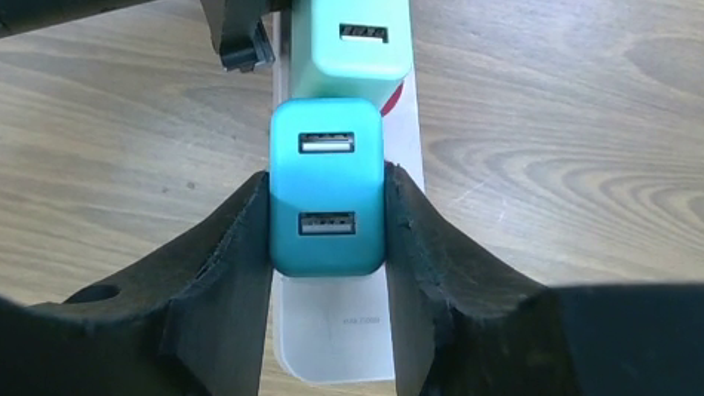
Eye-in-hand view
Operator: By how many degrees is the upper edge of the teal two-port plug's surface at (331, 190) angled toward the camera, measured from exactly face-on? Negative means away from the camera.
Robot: 7
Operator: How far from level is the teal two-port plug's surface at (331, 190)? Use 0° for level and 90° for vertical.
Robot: 9°
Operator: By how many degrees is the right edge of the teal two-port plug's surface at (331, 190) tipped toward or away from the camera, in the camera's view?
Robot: 3° toward
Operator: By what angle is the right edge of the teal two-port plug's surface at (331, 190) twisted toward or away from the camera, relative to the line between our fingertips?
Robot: 0°
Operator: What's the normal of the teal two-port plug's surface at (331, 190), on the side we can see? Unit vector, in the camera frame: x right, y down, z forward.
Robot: (-0.01, 0.13, -0.99)
